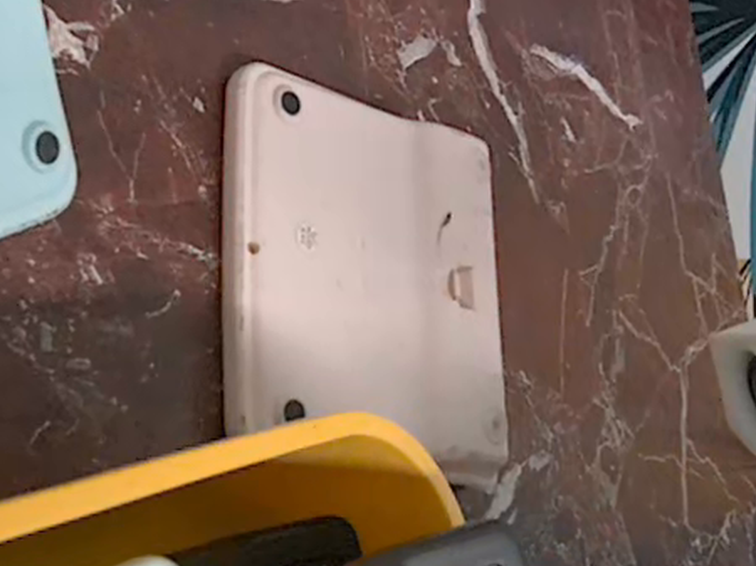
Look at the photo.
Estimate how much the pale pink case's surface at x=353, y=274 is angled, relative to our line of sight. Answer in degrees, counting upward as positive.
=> 16
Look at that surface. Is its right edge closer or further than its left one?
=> further
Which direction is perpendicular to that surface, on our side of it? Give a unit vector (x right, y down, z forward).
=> [0.64, -0.20, -0.74]
